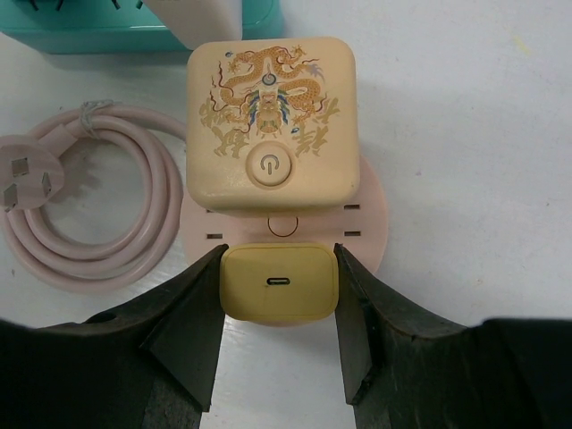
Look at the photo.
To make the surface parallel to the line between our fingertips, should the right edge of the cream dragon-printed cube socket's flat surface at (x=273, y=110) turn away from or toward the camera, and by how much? Turn it away from the camera by 1 degree.
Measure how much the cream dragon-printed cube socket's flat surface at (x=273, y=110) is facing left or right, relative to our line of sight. Left by 6 degrees.
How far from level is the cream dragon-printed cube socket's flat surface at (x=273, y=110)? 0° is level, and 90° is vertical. 1 degree.
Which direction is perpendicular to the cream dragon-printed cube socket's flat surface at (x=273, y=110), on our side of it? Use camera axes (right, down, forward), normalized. [-0.06, -0.03, -1.00]
